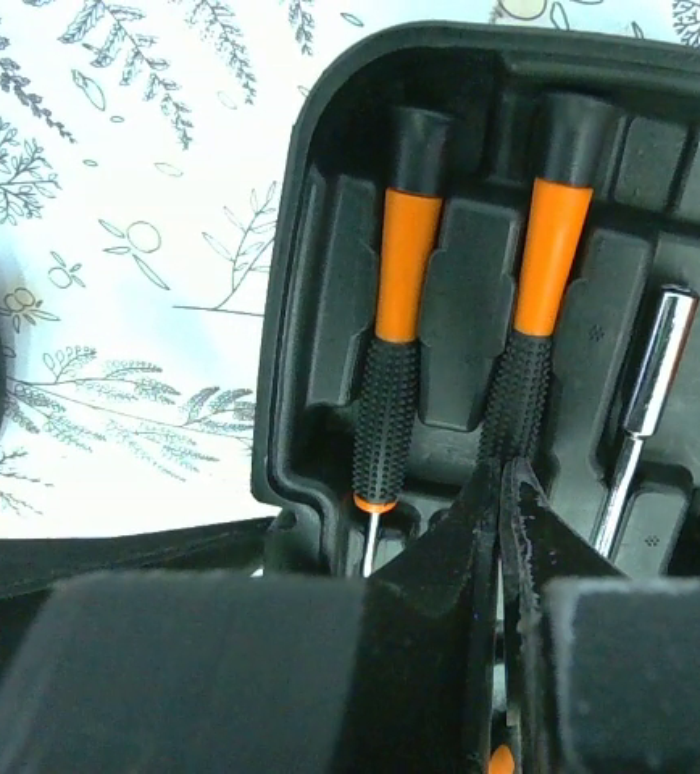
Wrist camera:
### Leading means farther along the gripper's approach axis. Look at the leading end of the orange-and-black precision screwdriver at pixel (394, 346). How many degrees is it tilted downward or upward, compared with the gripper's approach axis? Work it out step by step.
Ends: upper (424, 109); lower (367, 575)
Axis, lower to upper (right, down, forward): [0.08, -0.90, -0.43]
Fingers: [0.16, -0.76, 0.63]
Result: Up by 64 degrees

